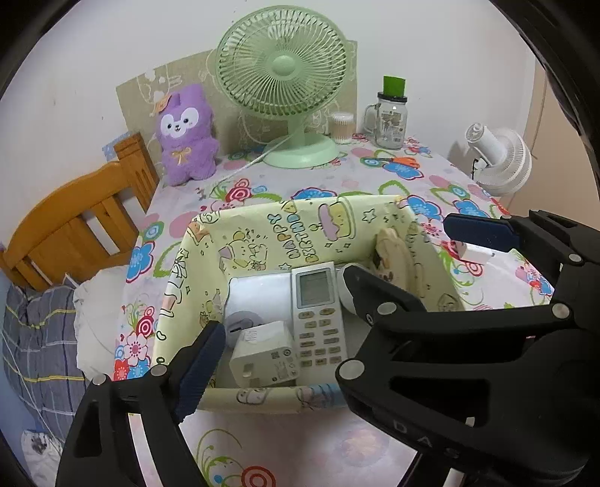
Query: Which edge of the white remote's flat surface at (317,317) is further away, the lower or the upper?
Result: Upper.
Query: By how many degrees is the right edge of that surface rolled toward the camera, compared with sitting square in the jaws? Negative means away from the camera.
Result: 14
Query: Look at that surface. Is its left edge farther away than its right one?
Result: Yes.
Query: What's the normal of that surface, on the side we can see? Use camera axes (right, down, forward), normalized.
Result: (-0.24, -0.67, -0.70)
